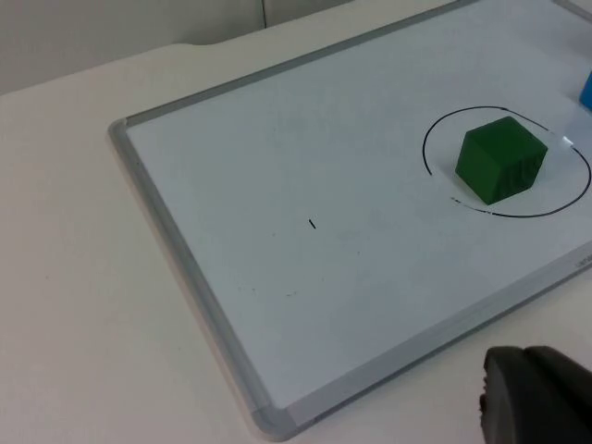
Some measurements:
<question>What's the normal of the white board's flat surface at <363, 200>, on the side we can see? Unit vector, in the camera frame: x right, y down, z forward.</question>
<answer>[-0.05, -0.66, -0.75]</answer>
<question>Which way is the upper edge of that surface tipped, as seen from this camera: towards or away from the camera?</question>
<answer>Away.</answer>
